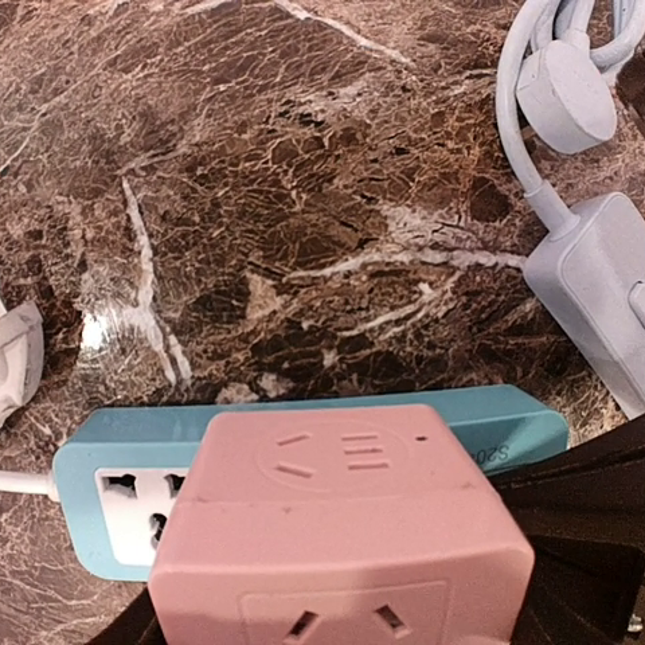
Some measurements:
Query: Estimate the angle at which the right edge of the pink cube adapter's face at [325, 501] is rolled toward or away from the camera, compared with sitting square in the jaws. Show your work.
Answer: Normal (right, down, forward): [-0.01, -0.98, -0.21]
Line between the fingertips: [1.00, -0.02, -0.03]
Result: away by 1 degree
